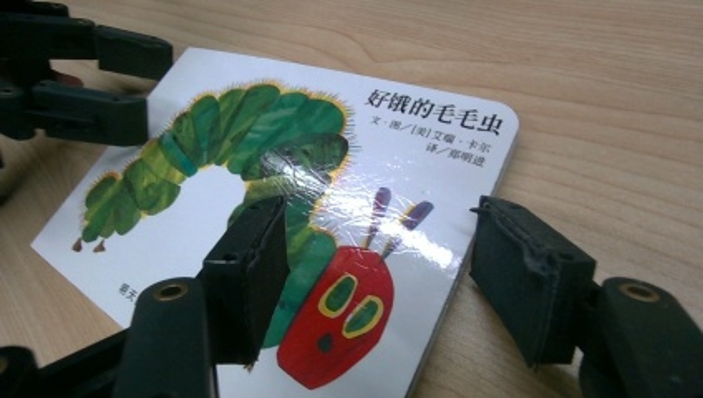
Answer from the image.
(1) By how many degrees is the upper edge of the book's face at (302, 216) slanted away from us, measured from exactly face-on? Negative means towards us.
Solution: 25
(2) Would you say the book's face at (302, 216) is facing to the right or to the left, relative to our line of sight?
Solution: to the left
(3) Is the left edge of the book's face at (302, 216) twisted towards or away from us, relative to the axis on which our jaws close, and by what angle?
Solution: 18 degrees away from us
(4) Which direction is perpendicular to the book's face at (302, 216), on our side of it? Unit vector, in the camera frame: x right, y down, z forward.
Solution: [-0.31, -0.43, -0.85]
